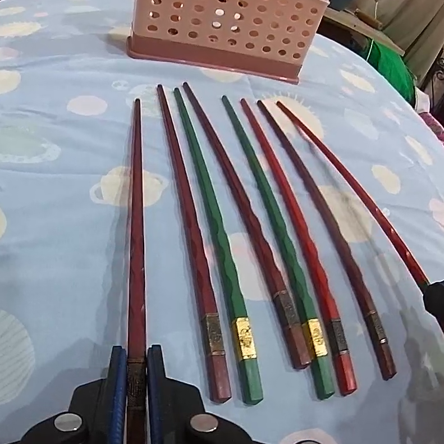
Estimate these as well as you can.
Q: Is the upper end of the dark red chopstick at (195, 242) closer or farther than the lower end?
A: Farther.
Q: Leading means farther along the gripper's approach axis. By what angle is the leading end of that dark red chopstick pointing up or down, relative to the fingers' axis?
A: 44° up.
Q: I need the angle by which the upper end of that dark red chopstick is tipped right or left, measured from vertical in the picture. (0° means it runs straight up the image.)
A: 11° left.
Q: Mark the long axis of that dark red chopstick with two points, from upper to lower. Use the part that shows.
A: (158, 84) and (222, 402)
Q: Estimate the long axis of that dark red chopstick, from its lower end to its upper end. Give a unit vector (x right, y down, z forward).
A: [-0.21, -0.79, 0.58]
